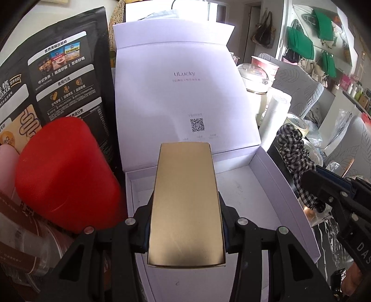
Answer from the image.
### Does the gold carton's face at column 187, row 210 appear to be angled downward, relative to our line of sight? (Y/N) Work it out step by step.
Normal (right, down, forward): (0.02, -0.71, -0.70)
Result: N

